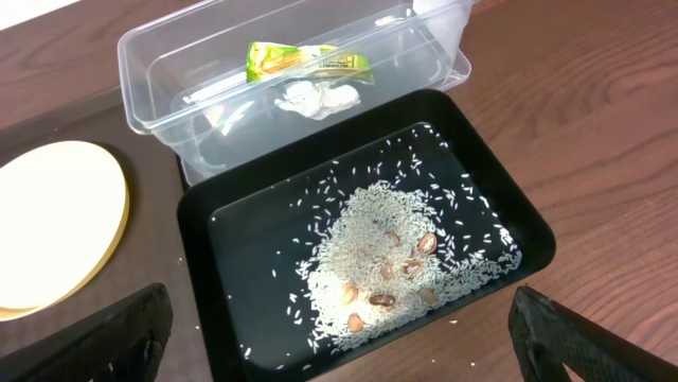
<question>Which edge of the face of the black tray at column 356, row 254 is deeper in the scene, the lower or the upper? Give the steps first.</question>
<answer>Normal (right, down, forward): x=-0.13, y=-0.42, z=-0.90
Result: the upper edge</answer>
